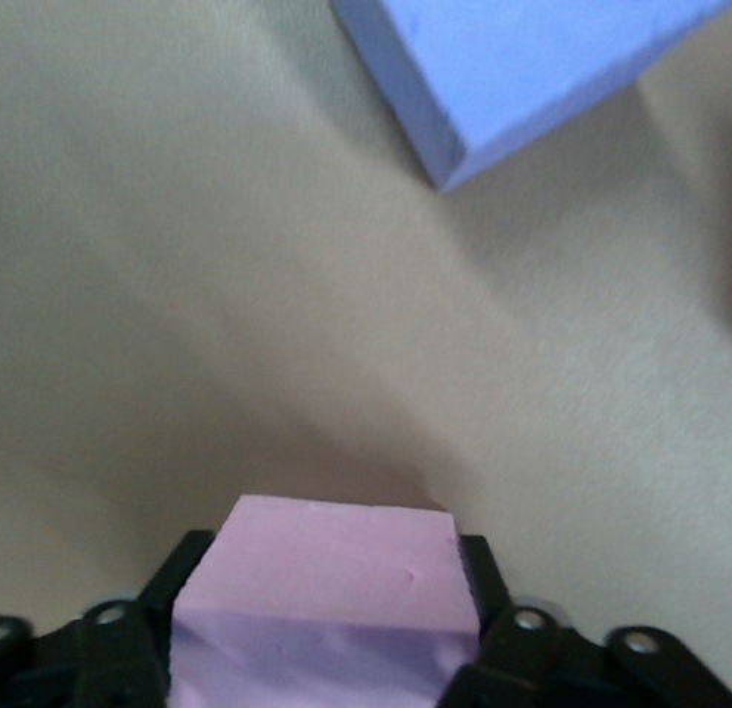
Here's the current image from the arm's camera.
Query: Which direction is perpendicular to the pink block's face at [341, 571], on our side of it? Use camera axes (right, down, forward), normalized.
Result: x=0.06, y=-0.98, z=-0.17
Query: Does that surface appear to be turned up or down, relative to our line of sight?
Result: up
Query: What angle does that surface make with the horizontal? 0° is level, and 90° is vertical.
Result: 89°
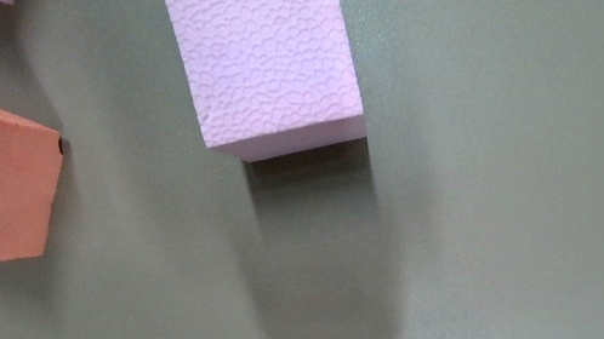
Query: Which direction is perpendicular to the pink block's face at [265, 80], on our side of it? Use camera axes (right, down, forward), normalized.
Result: x=-0.13, y=-0.07, z=-0.99
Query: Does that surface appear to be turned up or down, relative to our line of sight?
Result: up
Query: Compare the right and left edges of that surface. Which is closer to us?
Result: right
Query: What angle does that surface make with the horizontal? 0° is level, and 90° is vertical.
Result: 0°
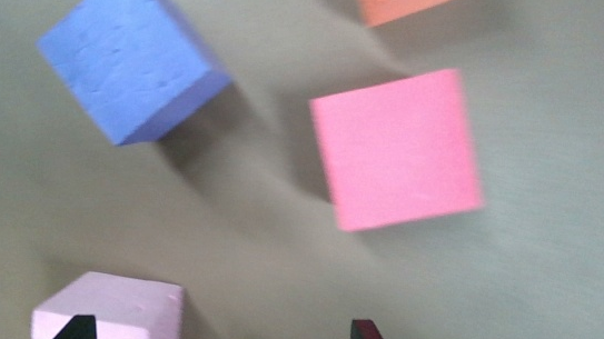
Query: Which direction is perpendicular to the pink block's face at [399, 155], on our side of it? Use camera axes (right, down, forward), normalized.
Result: x=-0.04, y=0.10, z=-0.99
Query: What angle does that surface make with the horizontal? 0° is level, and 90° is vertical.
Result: 1°
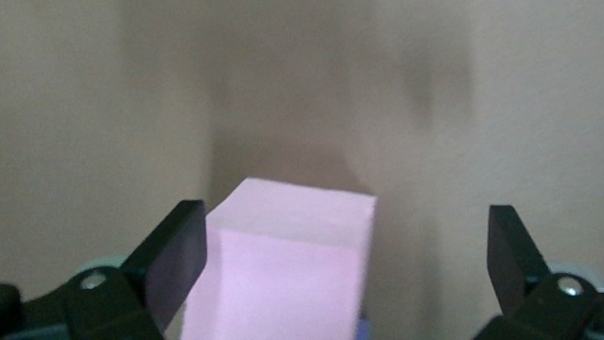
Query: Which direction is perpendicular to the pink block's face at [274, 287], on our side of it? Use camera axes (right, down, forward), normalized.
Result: x=-0.19, y=0.21, z=-0.96
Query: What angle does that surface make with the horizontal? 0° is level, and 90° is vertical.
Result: 4°
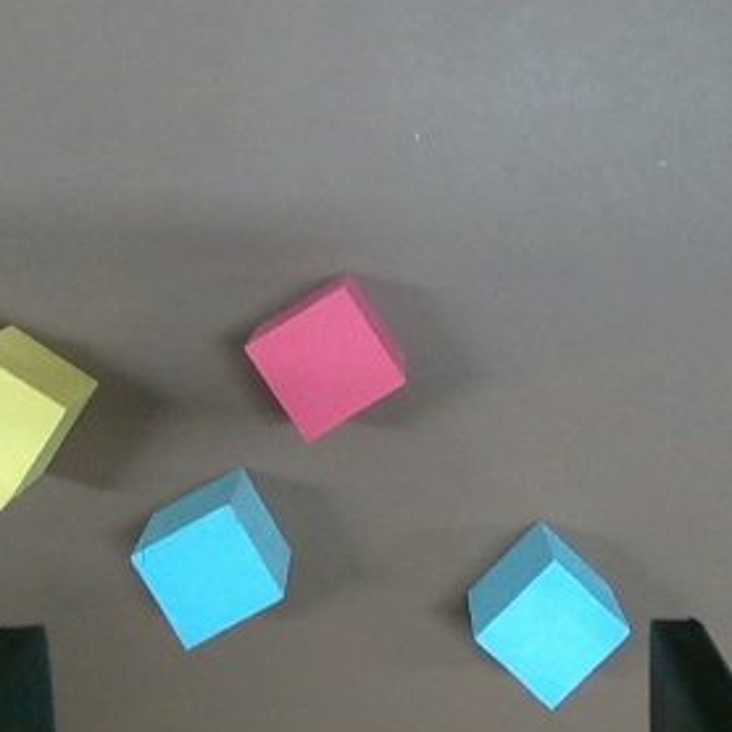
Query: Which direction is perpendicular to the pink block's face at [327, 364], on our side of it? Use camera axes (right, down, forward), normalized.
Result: x=-0.07, y=0.20, z=-0.98
